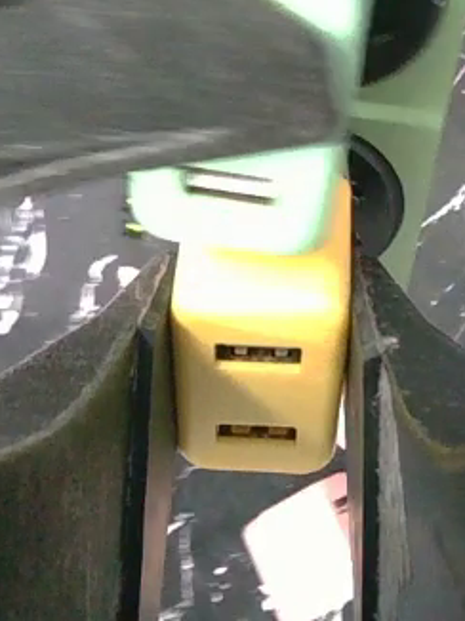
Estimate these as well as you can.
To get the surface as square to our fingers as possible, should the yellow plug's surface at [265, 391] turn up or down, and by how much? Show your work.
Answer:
Normal (right, down, forward): x=-0.11, y=0.66, z=-0.74
Fingers: x=0.04, y=-0.86, z=0.51
Result: turn it down by 18°
